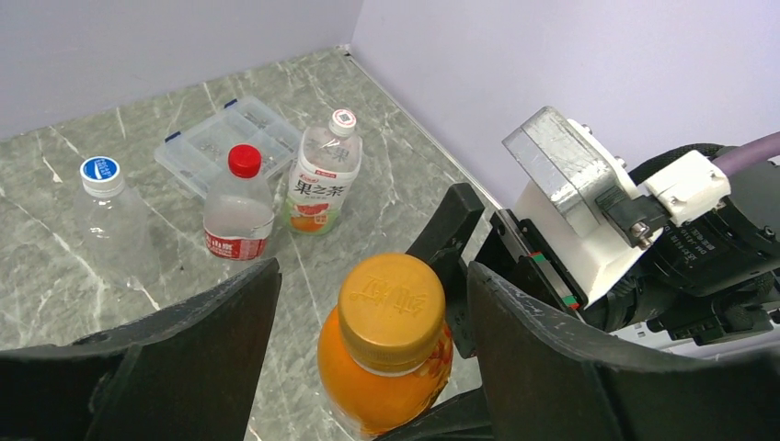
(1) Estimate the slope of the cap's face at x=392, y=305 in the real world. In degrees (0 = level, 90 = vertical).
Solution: 26 degrees
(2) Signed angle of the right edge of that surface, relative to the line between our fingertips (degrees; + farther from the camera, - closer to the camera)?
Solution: -5
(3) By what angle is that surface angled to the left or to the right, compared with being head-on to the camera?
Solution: left by 5 degrees
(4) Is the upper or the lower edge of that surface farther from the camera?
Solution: upper
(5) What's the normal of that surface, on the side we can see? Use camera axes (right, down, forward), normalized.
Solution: (-0.08, -0.54, -0.84)
